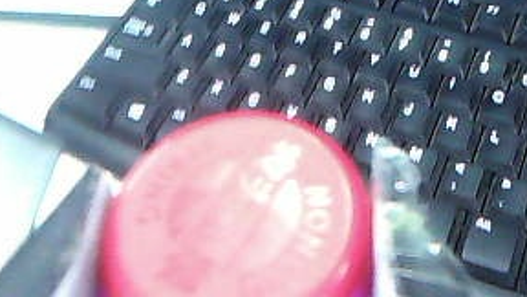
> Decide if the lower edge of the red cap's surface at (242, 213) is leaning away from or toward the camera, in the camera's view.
toward
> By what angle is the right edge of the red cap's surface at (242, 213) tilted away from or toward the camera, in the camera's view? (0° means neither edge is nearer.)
toward by 2 degrees
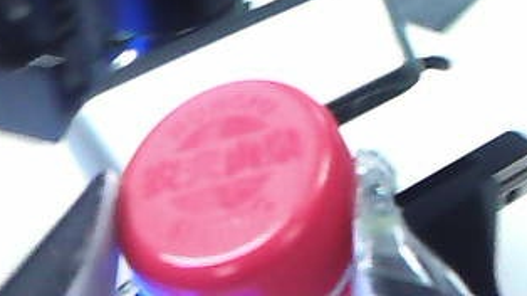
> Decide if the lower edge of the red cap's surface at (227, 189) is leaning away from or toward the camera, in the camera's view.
toward
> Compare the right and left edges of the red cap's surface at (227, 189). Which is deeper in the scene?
left
